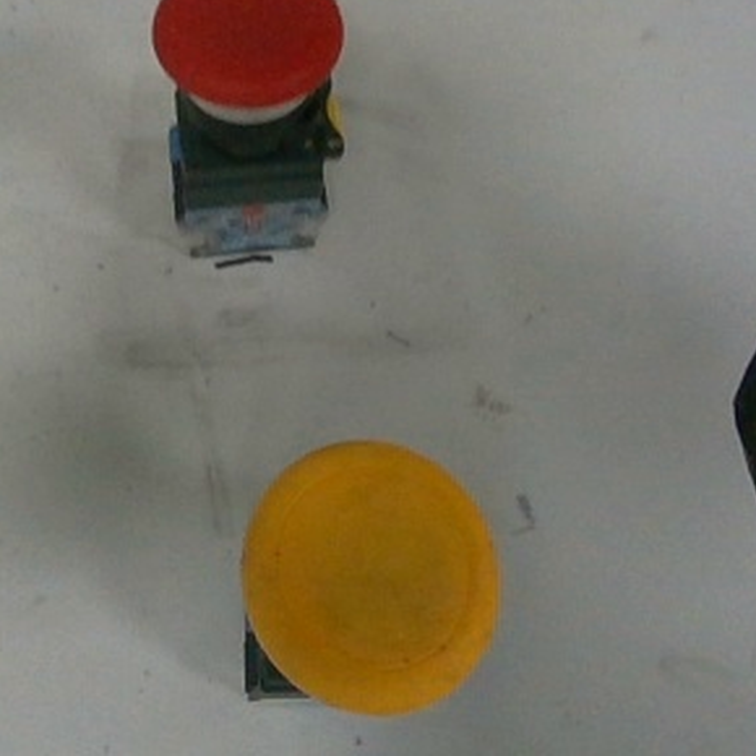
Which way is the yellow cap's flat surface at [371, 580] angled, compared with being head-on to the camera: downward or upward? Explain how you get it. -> Normal (right, down, forward): [0.09, -0.37, -0.92]
Result: Upward.
